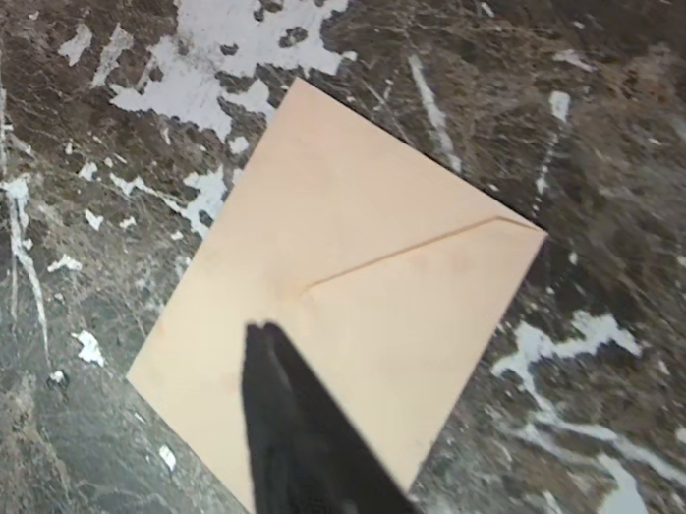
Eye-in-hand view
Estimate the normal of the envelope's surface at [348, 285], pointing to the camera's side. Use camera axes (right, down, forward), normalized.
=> x=-0.10, y=0.04, z=-0.99
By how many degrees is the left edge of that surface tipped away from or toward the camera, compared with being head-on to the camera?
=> 6 degrees away
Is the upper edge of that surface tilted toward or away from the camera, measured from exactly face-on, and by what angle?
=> 4 degrees toward
